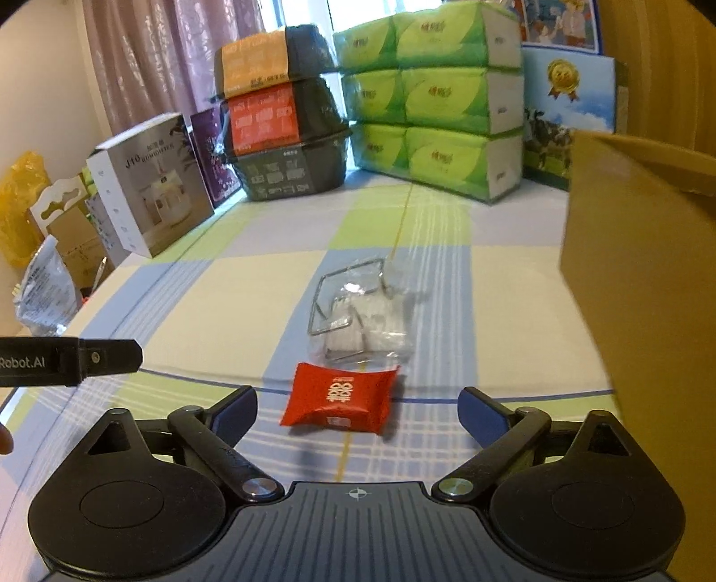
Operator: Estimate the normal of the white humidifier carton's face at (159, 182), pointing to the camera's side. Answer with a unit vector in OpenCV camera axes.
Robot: x=0.85, y=0.23, z=-0.48
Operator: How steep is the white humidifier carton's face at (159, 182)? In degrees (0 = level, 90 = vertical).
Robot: 89°
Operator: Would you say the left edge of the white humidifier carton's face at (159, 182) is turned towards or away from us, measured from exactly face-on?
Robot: towards
